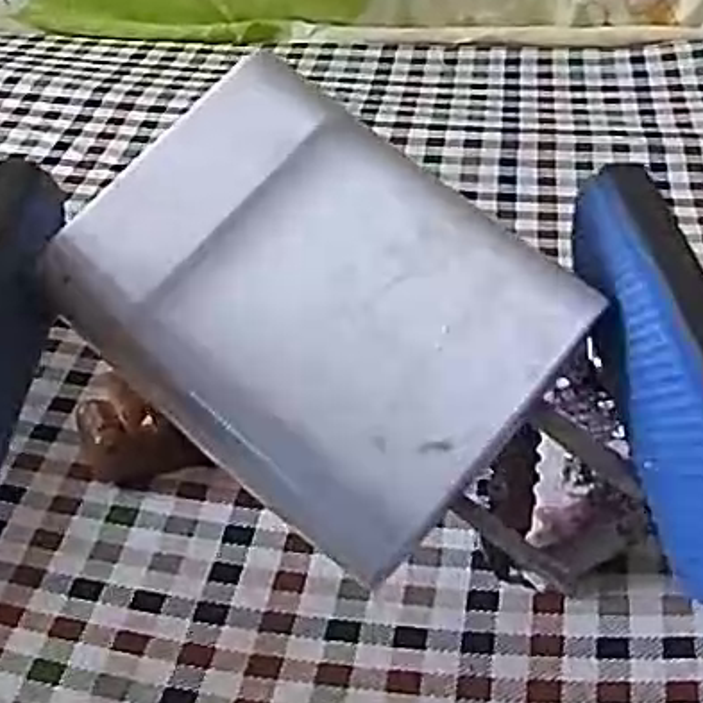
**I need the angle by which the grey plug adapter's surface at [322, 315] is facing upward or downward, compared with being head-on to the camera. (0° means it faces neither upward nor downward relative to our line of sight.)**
Up by 15°.

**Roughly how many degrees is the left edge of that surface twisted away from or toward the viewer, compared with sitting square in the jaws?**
Away by 4°.

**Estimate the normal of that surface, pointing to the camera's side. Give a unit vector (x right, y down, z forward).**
x=-0.04, y=-0.22, z=-0.97

